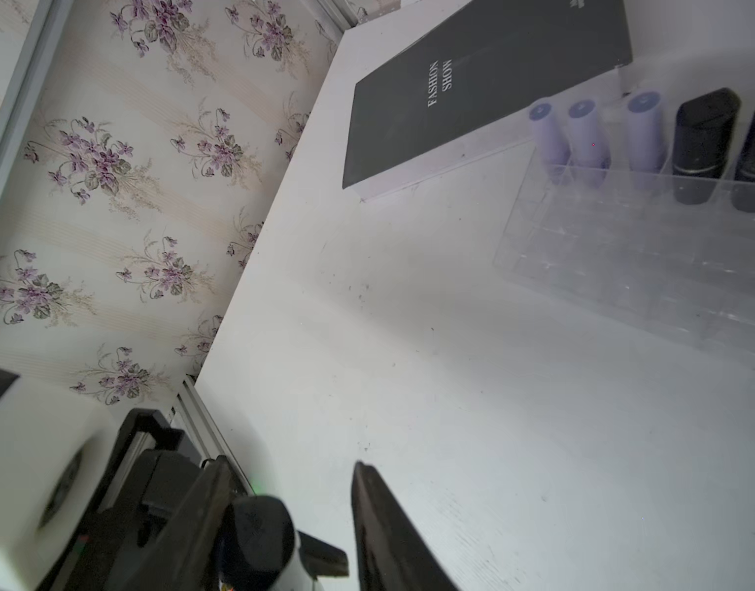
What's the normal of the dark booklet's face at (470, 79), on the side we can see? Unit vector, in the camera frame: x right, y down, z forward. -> (-0.54, -0.31, -0.78)
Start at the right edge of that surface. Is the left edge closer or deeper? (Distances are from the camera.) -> deeper
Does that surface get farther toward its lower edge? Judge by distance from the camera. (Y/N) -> N
